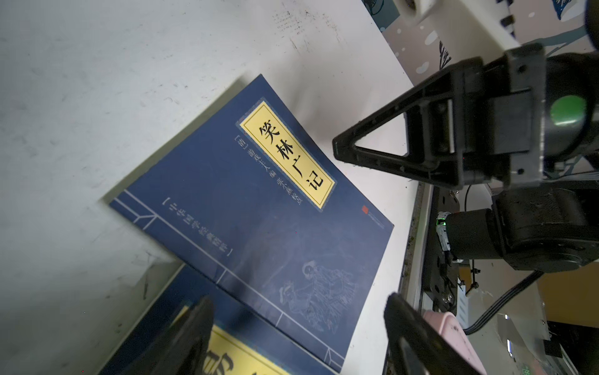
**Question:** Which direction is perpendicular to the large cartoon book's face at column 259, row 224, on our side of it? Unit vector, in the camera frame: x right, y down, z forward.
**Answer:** x=0.55, y=-0.21, z=-0.81

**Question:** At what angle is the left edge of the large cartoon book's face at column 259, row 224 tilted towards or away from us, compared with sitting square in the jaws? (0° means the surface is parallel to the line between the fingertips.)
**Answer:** towards by 32 degrees

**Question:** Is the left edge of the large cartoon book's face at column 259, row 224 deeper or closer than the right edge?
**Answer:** closer

